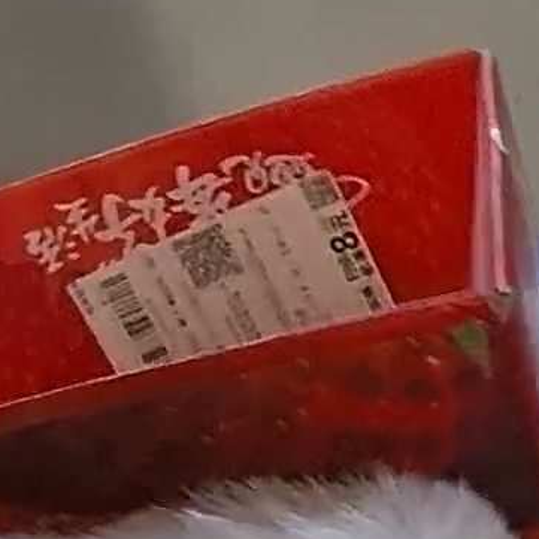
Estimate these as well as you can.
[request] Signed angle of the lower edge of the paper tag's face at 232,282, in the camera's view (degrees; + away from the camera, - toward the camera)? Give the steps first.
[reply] Normal (right, down, forward): (-0.19, 0.36, -0.91)
Result: 22
